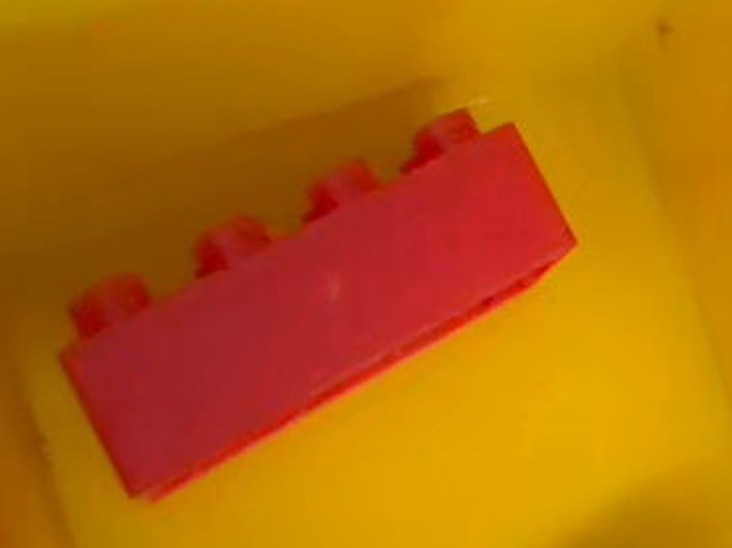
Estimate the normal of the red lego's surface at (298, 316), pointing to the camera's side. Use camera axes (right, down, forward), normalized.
(0.05, -0.20, -0.98)
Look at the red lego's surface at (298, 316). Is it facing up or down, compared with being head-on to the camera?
up
